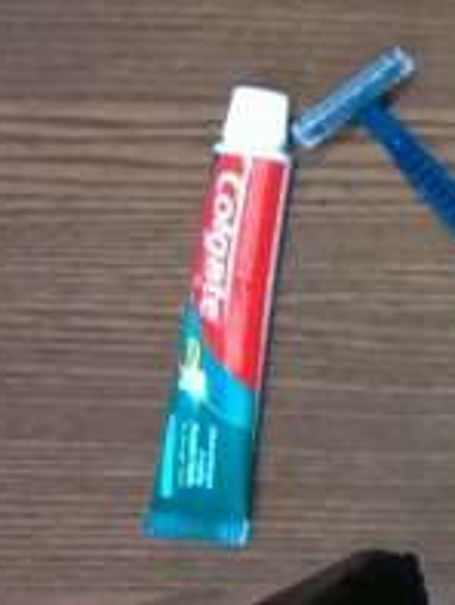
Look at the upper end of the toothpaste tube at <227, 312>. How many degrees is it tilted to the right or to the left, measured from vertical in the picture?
Right by 8°.
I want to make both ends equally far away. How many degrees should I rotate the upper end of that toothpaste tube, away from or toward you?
Turn it away from me by 3°.
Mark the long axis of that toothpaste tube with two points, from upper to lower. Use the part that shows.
<259, 89> and <196, 546>
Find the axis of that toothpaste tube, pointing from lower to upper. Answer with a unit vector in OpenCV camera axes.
(0.11, -0.99, -0.03)
